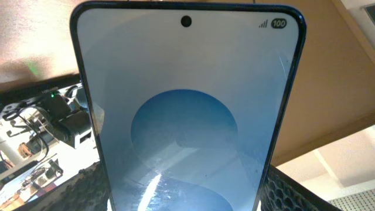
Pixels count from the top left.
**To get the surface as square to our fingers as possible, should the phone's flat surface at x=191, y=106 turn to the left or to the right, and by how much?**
Turn it 1 deg to the right.

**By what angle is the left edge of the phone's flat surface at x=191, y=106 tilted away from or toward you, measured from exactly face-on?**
1 deg away from me.

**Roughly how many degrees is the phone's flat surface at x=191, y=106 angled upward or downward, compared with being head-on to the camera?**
23 deg downward.

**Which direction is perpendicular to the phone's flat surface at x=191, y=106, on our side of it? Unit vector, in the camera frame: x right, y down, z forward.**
x=-0.03, y=0.39, z=-0.92

